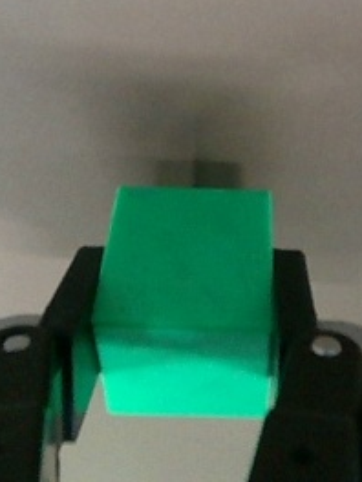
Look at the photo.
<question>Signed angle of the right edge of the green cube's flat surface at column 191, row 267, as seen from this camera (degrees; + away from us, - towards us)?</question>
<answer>-4</answer>
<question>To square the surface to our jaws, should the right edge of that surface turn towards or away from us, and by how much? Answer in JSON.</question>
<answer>{"turn": "none", "degrees": 0}</answer>
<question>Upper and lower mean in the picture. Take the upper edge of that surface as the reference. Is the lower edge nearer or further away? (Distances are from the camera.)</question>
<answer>nearer</answer>
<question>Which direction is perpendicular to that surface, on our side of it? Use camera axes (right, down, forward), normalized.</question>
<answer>x=-0.07, y=-0.62, z=-0.78</answer>
